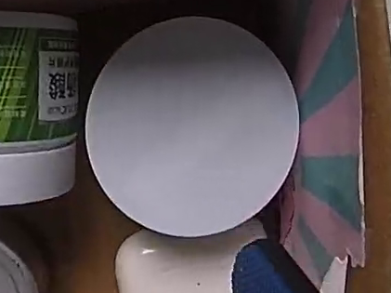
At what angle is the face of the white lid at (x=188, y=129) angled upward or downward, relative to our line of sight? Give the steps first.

Normal (right, down, forward): [0.12, 0.13, -0.98]
Result: 6° down

